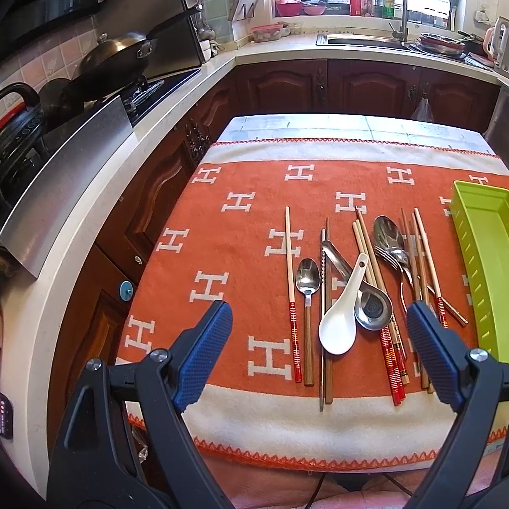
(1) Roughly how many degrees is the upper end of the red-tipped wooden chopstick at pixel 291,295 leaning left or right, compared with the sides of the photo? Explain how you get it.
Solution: Ends: upper 286,206; lower 298,383
Result: Left by 4 degrees.
